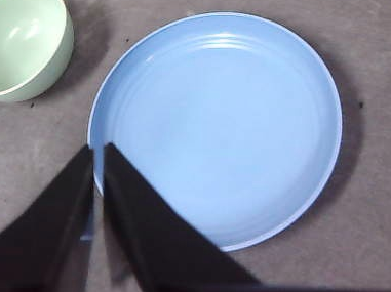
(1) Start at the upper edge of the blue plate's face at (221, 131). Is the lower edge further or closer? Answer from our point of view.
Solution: closer
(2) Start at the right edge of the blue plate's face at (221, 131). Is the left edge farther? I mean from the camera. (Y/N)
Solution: Y
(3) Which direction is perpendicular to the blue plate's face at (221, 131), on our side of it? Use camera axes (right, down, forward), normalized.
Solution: x=-0.25, y=-0.32, z=-0.92
